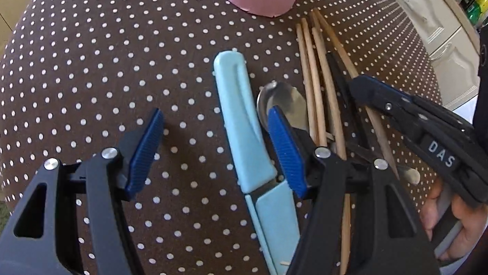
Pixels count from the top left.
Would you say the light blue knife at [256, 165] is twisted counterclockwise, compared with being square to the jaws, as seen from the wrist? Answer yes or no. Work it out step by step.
Ends: upper [218, 53]; lower [291, 272]
Axis, lower to upper (right, down, forward): x=-0.32, y=-0.95, z=0.02
Fingers: x=-0.13, y=-0.60, z=0.79
Result: yes
